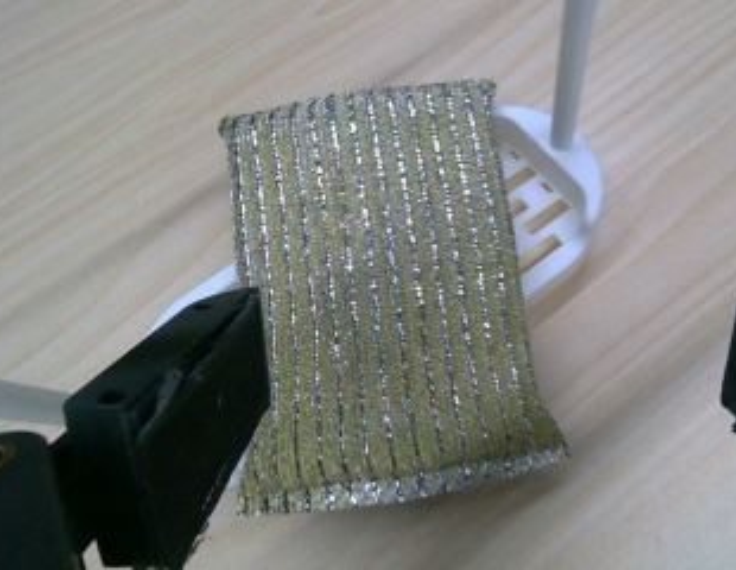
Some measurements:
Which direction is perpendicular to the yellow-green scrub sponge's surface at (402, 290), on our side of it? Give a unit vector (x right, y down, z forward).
x=-0.19, y=-0.26, z=-0.95
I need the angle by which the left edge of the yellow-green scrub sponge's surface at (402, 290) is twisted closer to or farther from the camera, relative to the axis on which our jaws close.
3° farther
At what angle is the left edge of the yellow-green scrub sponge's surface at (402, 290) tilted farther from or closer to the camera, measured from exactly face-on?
8° farther
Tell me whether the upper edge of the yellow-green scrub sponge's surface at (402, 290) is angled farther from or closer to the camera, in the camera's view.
farther
